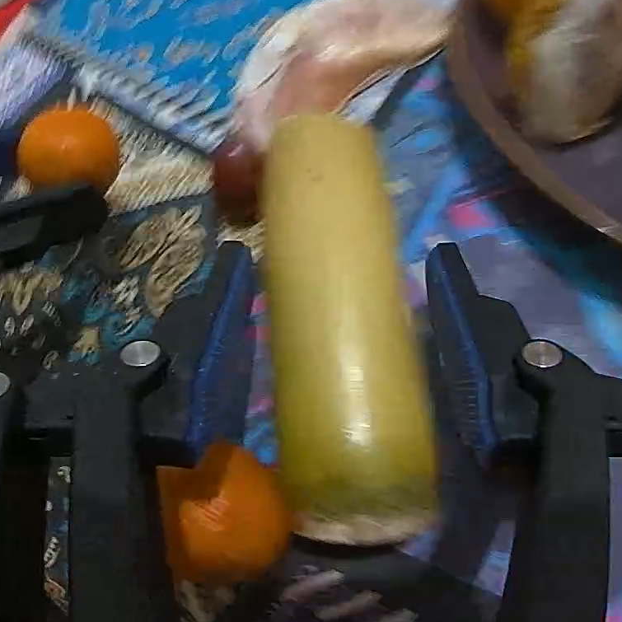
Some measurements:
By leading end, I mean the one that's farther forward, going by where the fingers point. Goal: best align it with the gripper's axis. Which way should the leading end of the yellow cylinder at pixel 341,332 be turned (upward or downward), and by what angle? Turn it 31° downward.
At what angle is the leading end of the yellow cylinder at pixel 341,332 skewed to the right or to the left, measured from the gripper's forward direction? 5° to the left.
